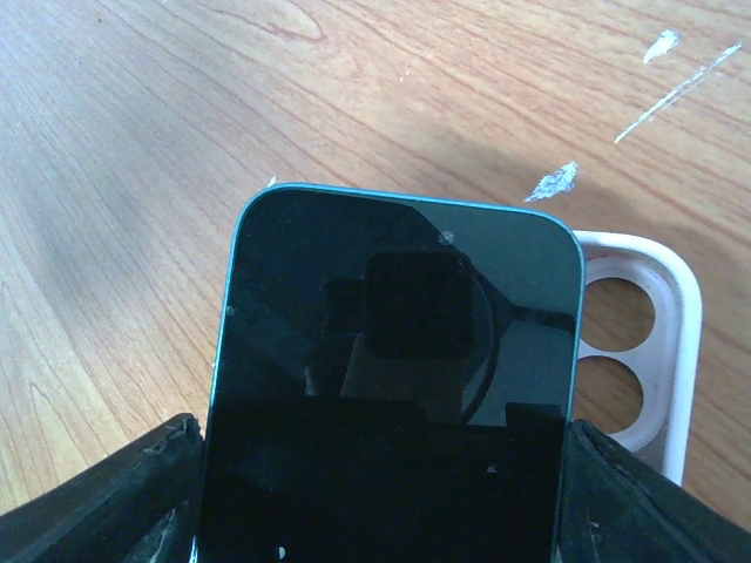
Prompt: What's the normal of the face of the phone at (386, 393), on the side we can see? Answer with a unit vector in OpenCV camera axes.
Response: [-0.07, -0.11, -0.99]

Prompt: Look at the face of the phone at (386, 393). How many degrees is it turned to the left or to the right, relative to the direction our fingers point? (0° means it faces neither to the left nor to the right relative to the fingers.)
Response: 3 deg to the left

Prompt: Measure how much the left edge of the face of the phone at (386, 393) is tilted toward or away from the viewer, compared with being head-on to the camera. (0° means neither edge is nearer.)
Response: 2 deg away from the viewer

